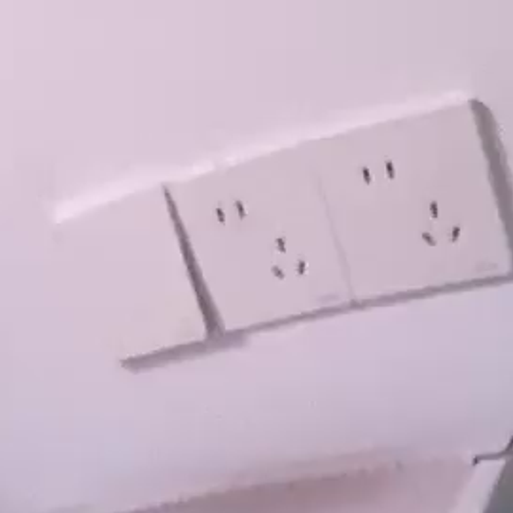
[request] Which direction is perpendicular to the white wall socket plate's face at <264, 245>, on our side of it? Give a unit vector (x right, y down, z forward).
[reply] [-0.44, 0.38, -0.81]
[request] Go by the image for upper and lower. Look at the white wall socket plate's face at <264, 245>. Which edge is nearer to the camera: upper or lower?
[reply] The upper edge.
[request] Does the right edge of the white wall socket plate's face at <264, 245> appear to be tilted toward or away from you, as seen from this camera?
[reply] Toward me.
